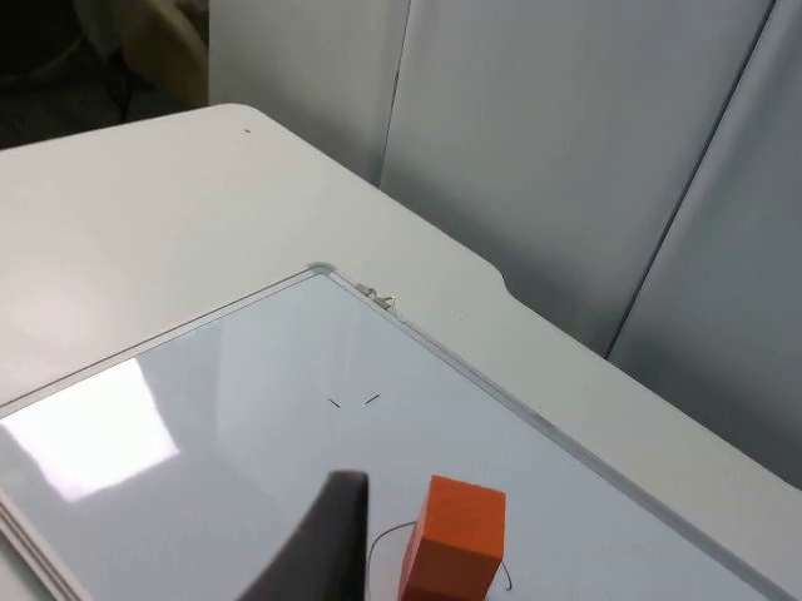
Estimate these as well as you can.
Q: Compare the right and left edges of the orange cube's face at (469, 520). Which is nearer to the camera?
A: left
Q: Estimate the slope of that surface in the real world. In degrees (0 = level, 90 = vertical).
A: 4 degrees
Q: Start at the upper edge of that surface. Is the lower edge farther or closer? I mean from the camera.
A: closer
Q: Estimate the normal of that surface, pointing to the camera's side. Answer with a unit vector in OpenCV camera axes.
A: x=0.16, y=-0.76, z=-0.63
